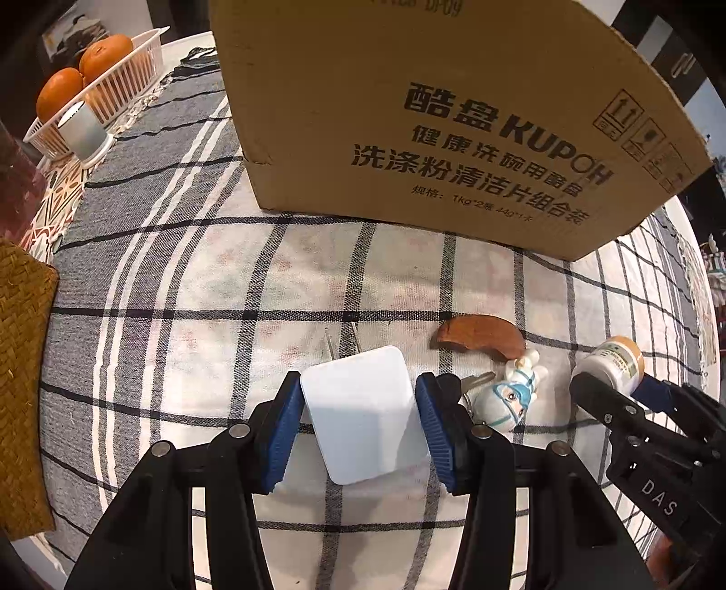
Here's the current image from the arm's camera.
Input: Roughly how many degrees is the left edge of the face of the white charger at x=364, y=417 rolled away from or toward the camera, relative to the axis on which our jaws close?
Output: 0 deg
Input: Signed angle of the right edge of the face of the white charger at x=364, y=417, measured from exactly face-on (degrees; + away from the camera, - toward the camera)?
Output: 1
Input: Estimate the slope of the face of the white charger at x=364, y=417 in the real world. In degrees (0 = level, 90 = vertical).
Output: 13 deg
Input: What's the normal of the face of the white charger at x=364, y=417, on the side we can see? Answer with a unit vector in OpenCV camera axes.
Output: (0.02, -0.11, -0.99)
